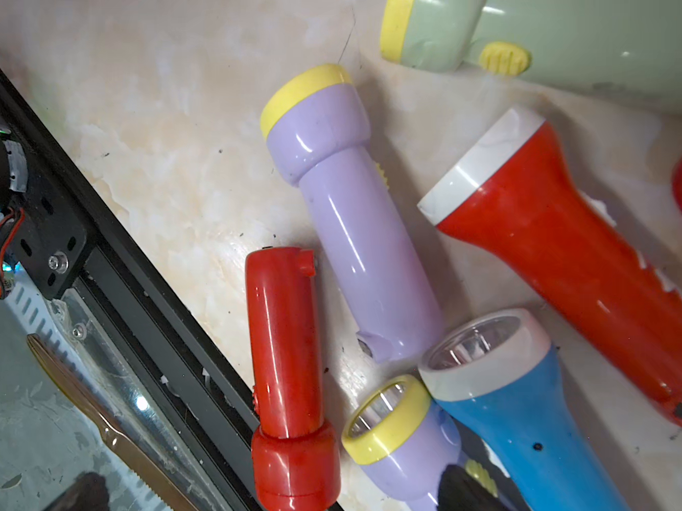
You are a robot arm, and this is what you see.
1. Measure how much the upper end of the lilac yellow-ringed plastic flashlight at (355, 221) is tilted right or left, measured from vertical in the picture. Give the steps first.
Ends: upper (292, 79); lower (413, 356)
Result: 24° left.
